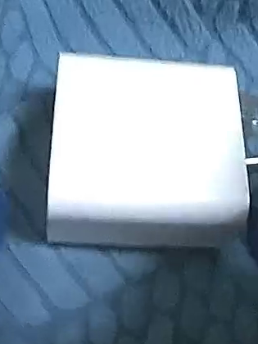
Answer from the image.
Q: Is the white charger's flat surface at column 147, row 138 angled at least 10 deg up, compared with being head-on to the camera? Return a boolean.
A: True
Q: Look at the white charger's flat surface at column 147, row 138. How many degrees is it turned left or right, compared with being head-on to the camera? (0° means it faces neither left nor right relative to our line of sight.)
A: 11 deg right
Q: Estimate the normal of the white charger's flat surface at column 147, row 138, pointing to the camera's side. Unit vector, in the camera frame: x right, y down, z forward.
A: (0.14, -0.39, -0.91)
